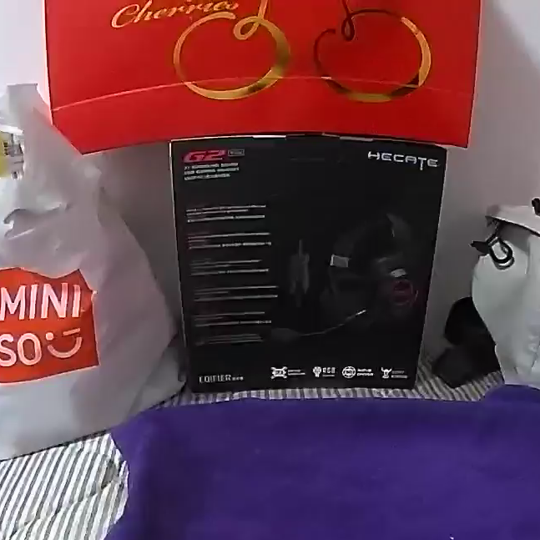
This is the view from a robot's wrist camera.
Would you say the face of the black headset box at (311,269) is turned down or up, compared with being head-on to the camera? down
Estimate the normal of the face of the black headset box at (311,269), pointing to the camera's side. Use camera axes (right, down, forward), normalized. x=0.05, y=0.34, z=-0.94
